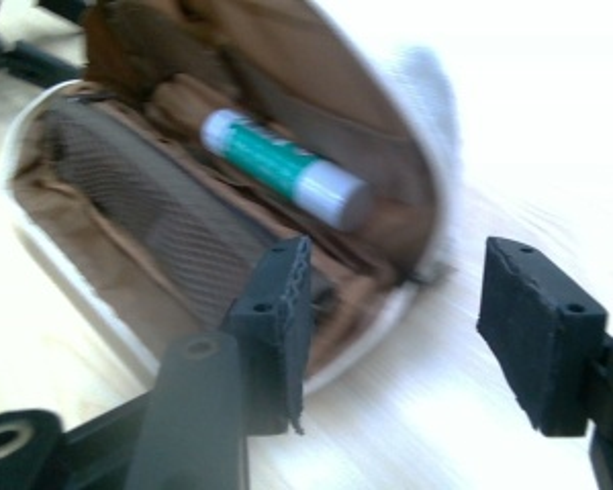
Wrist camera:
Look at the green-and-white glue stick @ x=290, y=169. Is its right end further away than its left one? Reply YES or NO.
NO

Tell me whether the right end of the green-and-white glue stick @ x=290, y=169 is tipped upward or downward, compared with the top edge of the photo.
Down

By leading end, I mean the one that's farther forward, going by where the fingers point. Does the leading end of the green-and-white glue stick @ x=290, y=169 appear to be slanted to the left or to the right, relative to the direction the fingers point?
Left

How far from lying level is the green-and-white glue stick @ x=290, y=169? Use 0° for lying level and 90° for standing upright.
9°

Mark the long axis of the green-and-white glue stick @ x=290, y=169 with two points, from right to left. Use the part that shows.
x=366, y=217 and x=207, y=118

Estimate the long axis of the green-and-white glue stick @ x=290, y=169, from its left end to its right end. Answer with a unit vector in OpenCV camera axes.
(0.60, 0.46, -0.66)

